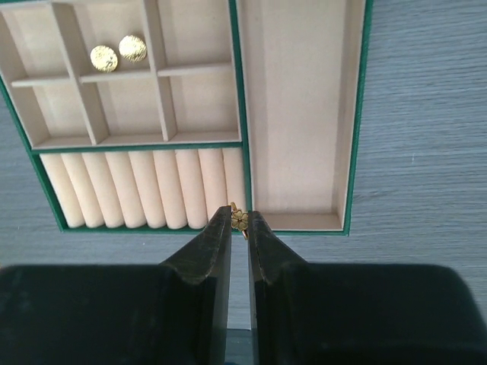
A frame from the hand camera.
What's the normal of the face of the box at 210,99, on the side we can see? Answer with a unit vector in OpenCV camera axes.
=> x=-0.09, y=0.46, z=-0.89
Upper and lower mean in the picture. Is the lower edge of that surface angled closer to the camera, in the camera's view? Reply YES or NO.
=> NO
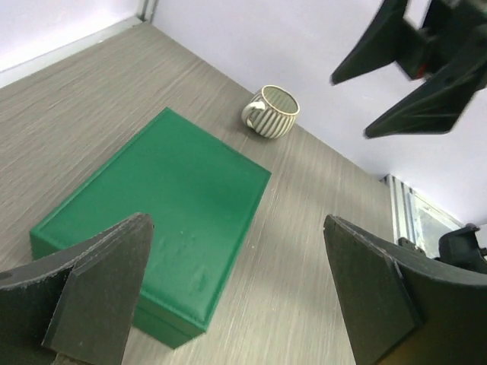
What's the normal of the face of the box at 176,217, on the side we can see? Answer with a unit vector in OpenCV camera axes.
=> x=0.45, y=-0.56, z=-0.69
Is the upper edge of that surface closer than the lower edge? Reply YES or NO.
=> NO
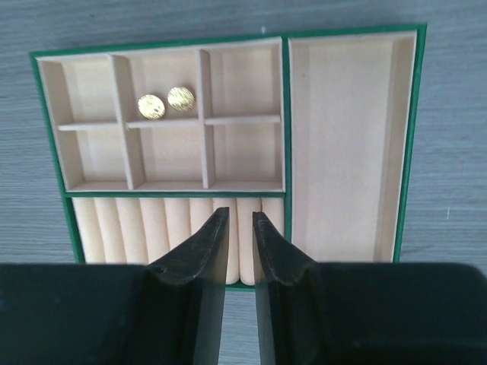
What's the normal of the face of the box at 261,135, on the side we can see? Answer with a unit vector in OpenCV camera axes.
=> x=-0.11, y=0.27, z=-0.96
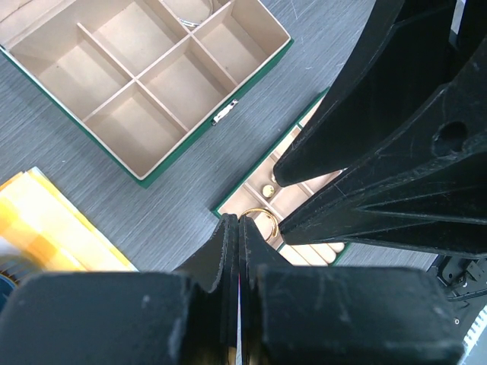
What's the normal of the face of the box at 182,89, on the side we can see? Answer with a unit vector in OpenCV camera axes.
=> x=0.23, y=-0.06, z=-0.97
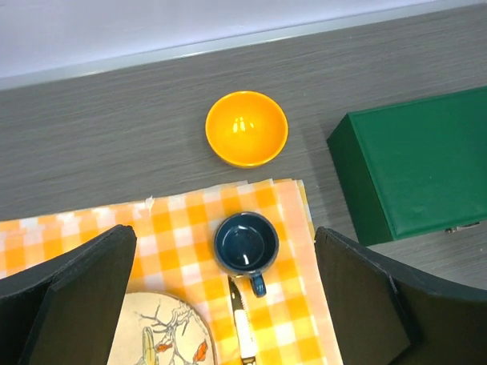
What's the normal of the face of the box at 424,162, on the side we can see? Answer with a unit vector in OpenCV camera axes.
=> x=0.05, y=-0.31, z=-0.95
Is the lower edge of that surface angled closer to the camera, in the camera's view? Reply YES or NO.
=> YES
